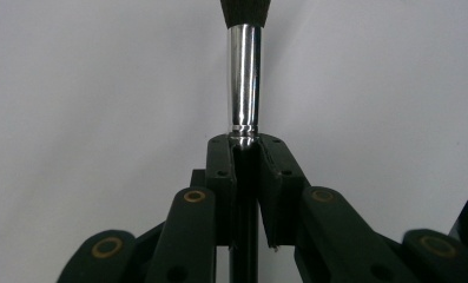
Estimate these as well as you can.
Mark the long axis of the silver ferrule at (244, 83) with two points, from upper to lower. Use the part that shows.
(245, 24) and (243, 137)

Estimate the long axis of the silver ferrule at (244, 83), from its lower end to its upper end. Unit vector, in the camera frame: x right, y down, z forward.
(0.02, -0.99, -0.13)

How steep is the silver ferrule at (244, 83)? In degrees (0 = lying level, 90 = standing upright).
14 deg.

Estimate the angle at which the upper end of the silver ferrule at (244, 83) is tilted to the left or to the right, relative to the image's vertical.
1 deg to the right.

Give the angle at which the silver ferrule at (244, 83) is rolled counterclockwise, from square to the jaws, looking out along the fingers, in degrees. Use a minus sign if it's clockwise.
-1

